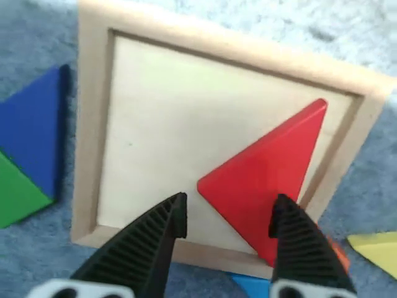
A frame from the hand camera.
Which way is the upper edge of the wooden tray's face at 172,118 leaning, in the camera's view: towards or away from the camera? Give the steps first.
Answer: Normal (right, down, forward): x=-0.04, y=0.45, z=-0.89
Result: towards the camera
